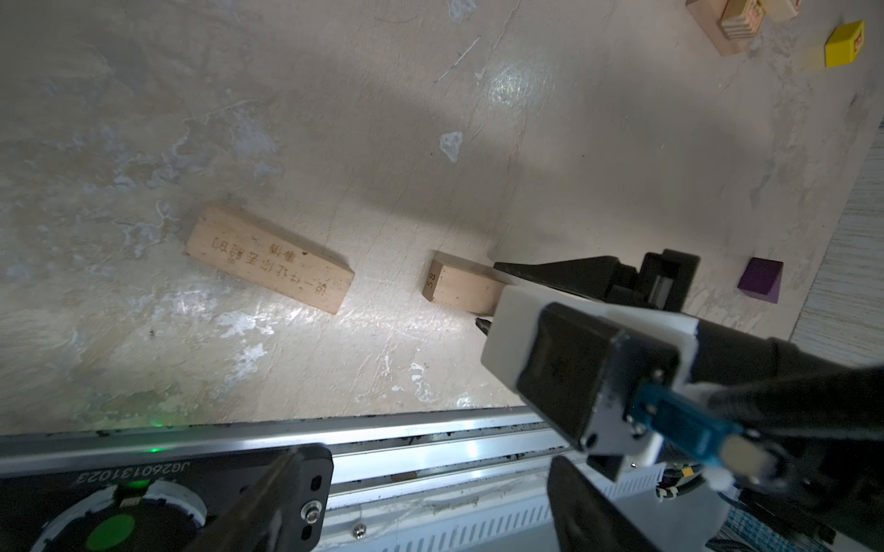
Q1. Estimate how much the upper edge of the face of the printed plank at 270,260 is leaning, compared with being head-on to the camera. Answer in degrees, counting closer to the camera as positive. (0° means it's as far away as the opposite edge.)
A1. 13

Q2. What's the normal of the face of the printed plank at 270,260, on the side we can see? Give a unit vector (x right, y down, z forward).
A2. [0.46, 0.27, -0.85]

